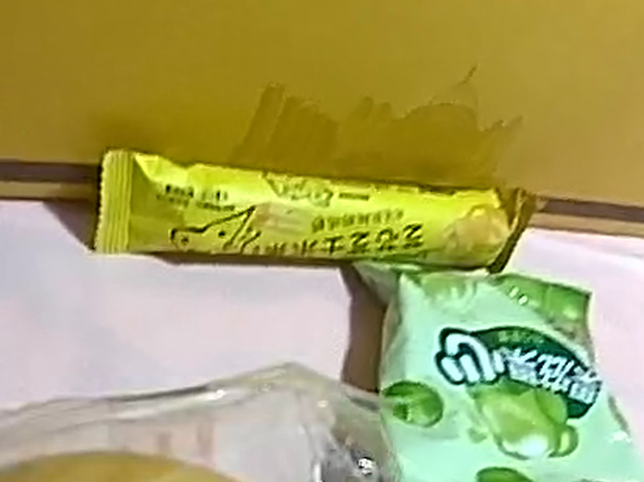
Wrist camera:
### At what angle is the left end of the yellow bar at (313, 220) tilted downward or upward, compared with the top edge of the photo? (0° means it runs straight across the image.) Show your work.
Ends: left (94, 208); right (532, 238)
Result: 4° upward.

